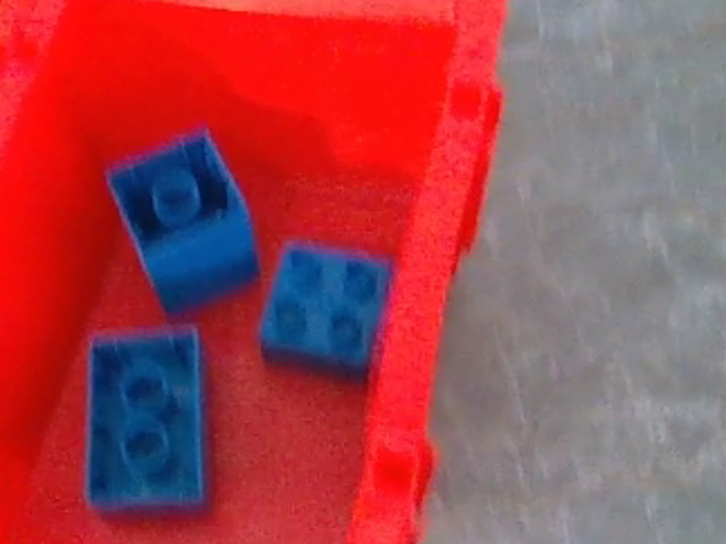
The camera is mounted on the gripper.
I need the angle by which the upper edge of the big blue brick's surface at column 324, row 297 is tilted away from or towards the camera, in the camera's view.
Away from the camera by 23 degrees.
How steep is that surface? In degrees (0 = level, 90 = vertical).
5 degrees.
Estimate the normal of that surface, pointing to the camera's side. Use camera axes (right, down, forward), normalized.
(0.02, -0.41, -0.91)
